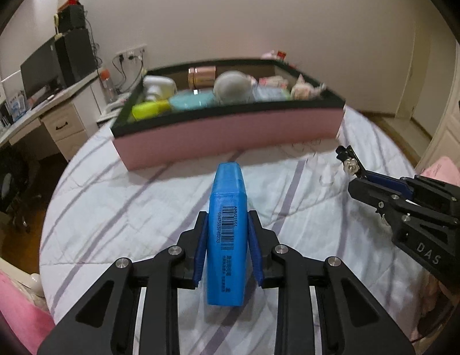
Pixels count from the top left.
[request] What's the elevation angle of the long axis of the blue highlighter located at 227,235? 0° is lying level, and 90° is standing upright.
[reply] 12 degrees
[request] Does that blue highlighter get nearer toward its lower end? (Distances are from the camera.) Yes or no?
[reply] yes
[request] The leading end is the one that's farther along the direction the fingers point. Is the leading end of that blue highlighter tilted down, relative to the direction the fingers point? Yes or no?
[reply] no
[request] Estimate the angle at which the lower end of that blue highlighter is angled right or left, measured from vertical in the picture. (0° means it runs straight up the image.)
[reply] 2 degrees left
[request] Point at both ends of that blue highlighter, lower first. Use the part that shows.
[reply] 225,307 and 229,162
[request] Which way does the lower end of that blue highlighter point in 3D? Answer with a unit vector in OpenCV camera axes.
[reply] [-0.02, 0.87, -0.50]
